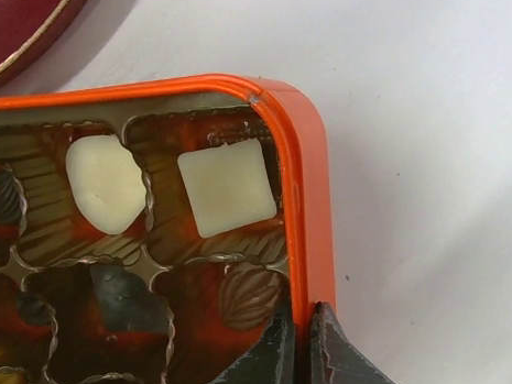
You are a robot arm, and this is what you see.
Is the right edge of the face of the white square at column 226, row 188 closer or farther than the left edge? Closer.
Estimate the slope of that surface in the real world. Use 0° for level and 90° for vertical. 12 deg.
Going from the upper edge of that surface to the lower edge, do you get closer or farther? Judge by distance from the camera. Farther.
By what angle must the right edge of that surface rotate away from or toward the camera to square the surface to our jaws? Turn it 3 deg away from the camera.
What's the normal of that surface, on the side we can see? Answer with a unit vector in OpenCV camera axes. [-0.15, 0.17, -0.97]
